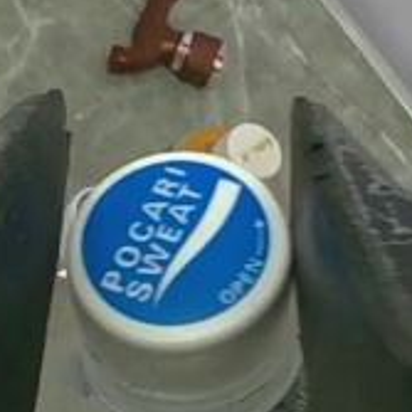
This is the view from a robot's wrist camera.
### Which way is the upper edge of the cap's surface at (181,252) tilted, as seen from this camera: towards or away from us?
away

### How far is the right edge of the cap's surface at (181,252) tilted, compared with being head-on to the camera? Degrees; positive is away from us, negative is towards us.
-8

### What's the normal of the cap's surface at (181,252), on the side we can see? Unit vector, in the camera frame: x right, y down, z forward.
x=-0.10, y=-0.46, z=-0.88

